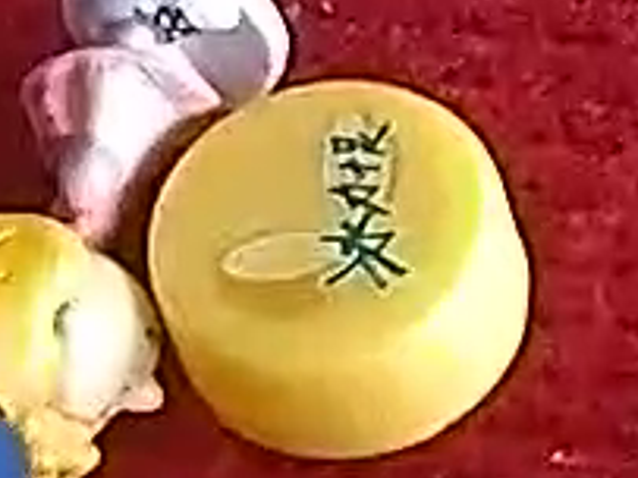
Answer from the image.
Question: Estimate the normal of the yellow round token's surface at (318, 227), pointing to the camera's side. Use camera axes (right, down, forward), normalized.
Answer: x=-0.21, y=-0.54, z=-0.82

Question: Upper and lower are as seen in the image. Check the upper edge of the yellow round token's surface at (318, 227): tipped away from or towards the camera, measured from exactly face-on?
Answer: Away

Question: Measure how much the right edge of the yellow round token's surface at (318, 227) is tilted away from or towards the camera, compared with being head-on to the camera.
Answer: 15 deg towards

